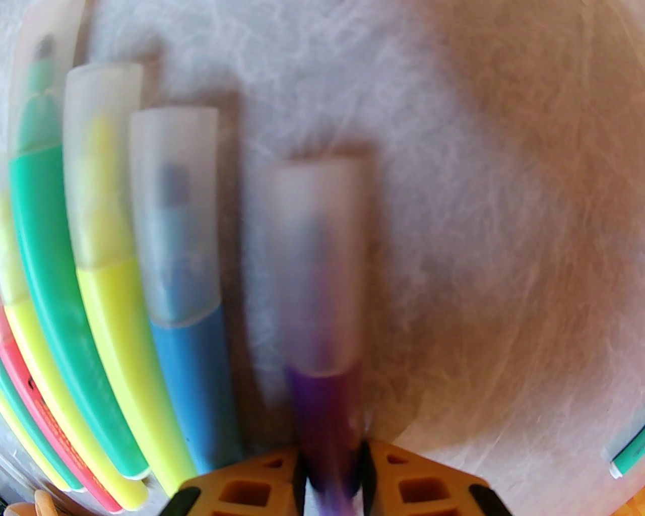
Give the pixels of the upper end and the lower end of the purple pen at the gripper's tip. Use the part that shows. (x=309, y=159) and (x=336, y=514)
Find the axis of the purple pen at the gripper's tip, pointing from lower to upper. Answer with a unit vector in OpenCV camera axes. [-0.06, -0.97, -0.23]
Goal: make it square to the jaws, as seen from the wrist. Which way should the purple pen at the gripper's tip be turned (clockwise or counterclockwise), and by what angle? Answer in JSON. {"turn": "clockwise", "degrees": 3}
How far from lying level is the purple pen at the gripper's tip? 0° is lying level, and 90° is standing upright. 8°
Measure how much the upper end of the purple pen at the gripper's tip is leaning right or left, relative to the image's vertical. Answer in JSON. {"direction": "left", "degrees": 4}
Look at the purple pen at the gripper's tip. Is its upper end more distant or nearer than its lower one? nearer
